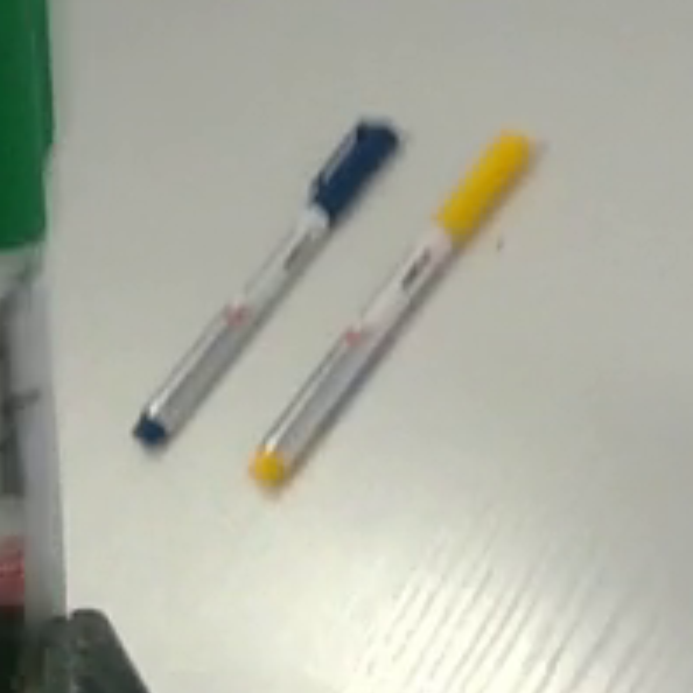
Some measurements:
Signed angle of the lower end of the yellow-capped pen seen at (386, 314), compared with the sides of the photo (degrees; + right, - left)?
-38
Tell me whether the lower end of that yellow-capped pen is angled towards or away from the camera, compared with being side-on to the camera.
Towards.
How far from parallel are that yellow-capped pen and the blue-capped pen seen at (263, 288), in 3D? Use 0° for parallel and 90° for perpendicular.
1°.
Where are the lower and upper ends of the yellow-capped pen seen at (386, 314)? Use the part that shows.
(256, 482) and (523, 135)
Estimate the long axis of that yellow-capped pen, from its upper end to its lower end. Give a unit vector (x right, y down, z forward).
[-0.57, 0.75, -0.35]
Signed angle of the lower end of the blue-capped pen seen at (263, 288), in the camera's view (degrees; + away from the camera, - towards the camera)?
-21
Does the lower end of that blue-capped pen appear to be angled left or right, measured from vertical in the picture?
Left.
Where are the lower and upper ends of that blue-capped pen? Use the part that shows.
(143, 444) and (388, 125)
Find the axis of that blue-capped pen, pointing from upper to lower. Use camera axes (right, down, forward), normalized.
[-0.55, 0.75, -0.36]
